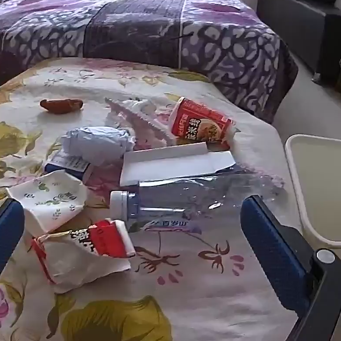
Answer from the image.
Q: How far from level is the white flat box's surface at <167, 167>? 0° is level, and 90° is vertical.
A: 8°
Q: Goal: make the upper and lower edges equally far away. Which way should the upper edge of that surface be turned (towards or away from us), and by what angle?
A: turn it 47° towards us
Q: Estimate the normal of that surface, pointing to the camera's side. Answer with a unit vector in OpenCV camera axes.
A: [-0.06, -0.72, -0.69]
